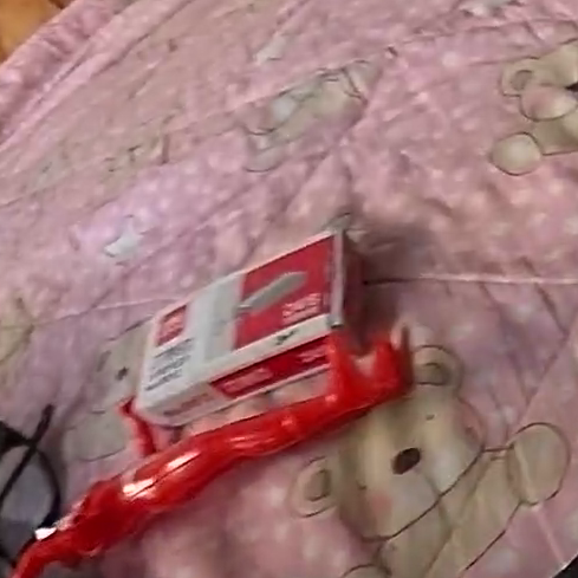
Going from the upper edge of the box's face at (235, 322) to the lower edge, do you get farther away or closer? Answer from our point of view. Closer.
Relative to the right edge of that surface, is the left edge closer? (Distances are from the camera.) No.
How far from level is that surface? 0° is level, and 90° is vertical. 1 degree.
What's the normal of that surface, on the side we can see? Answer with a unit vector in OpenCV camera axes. x=-0.59, y=-0.56, z=-0.59
